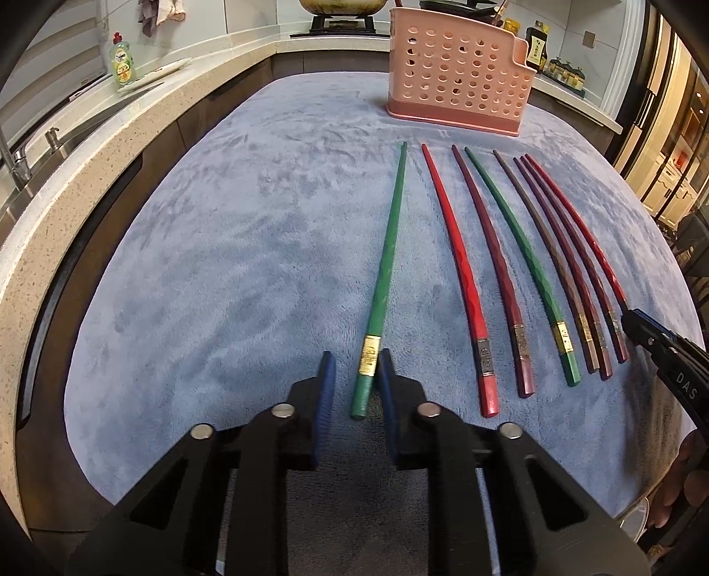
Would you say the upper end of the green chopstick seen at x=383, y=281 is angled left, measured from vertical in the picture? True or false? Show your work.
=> Ends: upper x=405, y=142; lower x=356, y=419
Result: false
